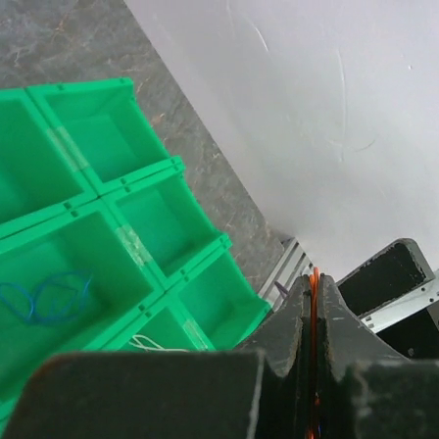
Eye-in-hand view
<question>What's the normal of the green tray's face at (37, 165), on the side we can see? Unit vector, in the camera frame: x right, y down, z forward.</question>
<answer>(-0.46, 0.36, -0.81)</answer>
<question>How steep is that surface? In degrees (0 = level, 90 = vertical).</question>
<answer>87 degrees</answer>
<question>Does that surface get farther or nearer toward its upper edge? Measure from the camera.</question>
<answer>Nearer</answer>
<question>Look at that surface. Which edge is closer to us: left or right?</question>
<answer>Right</answer>
